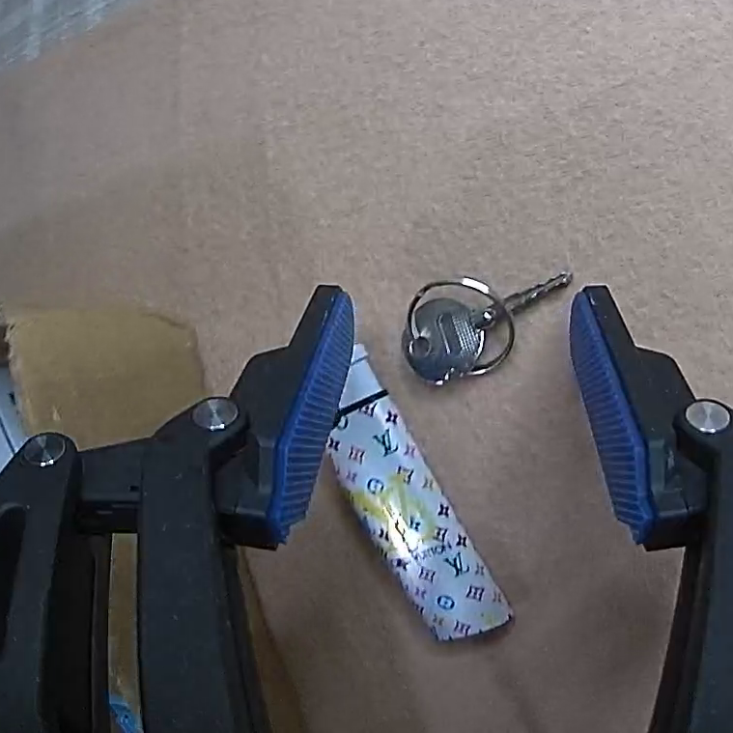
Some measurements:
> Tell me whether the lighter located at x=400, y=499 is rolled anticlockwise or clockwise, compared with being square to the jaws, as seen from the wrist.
anticlockwise
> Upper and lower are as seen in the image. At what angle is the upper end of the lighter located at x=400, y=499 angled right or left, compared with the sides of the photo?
26 deg left
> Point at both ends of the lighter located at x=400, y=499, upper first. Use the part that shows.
x=334, y=350 and x=474, y=641
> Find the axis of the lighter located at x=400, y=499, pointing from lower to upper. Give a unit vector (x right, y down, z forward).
(-0.37, -0.93, 0.03)
